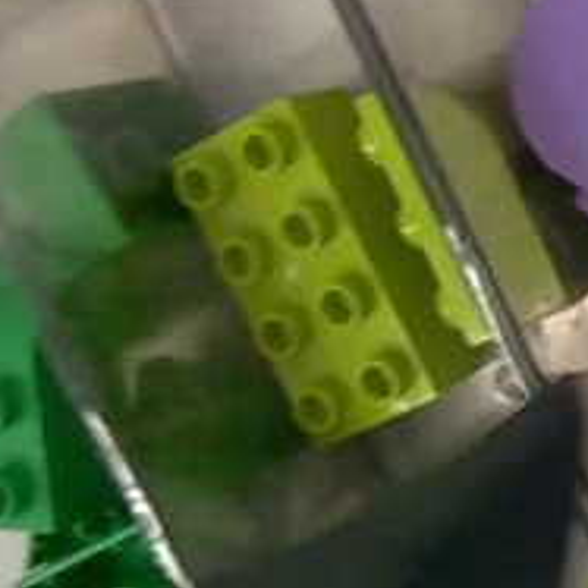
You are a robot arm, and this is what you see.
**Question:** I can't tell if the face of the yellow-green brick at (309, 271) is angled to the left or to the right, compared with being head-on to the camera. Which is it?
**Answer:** To the left.

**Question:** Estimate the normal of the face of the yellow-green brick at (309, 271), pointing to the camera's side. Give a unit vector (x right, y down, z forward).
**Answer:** x=-0.54, y=0.22, z=-0.81

